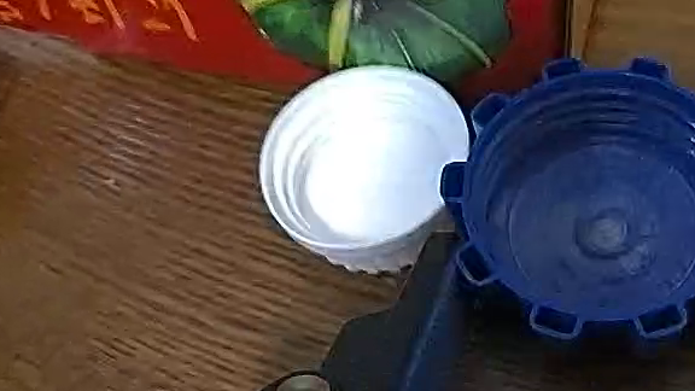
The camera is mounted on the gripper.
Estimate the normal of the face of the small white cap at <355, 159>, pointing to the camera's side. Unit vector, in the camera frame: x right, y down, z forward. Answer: (-0.31, -0.43, -0.85)
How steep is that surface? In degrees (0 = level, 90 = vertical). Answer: 5°
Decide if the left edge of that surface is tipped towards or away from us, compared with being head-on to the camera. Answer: away
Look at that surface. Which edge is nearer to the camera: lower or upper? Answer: lower
